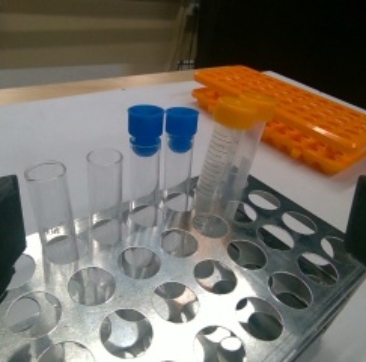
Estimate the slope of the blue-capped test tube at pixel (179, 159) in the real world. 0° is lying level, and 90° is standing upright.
79°
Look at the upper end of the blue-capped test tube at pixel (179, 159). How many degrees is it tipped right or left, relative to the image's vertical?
2° right
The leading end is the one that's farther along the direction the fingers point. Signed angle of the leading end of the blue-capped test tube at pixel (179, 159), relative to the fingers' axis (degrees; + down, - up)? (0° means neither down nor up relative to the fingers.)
66
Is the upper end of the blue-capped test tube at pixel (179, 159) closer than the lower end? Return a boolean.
true
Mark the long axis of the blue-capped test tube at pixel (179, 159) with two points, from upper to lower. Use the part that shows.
(181, 107) and (177, 210)
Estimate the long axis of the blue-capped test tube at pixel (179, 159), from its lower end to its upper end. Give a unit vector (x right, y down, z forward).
x=0.04, y=-0.75, z=-0.66
